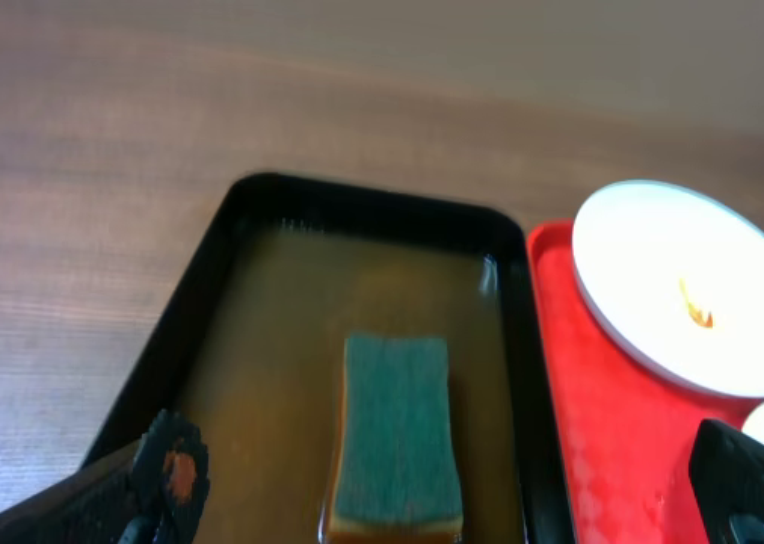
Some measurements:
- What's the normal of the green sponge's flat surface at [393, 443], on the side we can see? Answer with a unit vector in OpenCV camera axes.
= [0.10, -0.70, -0.71]
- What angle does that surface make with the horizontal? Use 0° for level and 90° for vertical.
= 1 degree.
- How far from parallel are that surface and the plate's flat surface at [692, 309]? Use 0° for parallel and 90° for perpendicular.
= 4 degrees.
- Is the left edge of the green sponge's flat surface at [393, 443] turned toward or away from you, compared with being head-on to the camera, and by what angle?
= 7 degrees toward.
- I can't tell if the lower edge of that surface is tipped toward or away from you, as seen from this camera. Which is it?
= Toward.
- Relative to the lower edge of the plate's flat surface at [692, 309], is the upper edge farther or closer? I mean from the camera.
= Farther.
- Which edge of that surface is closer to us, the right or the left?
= Left.
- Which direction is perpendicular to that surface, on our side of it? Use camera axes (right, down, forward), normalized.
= [0.08, -0.66, -0.75]
